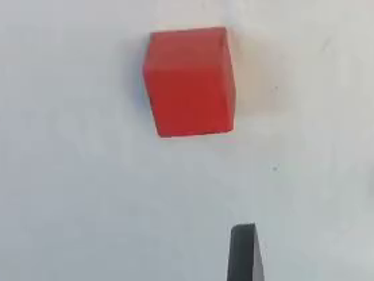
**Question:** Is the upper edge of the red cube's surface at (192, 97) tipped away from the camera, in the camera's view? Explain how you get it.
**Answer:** Normal (right, down, forward): x=-0.14, y=0.60, z=-0.79
Result: no

